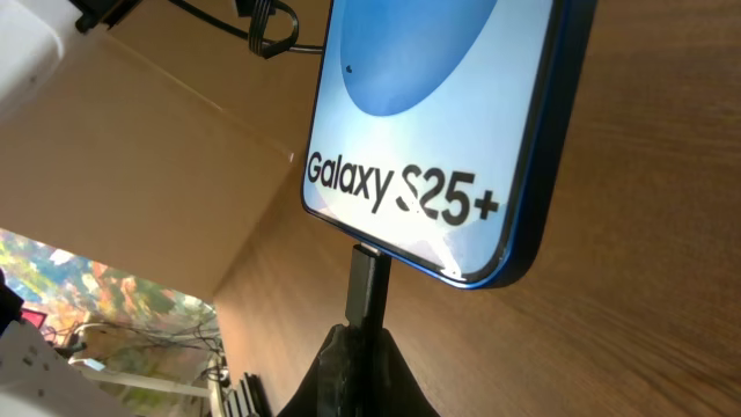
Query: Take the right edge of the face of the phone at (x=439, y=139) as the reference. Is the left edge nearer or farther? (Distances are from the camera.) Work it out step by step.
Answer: Normal (right, down, forward): x=-0.78, y=-0.11, z=-0.61
Result: Farther.
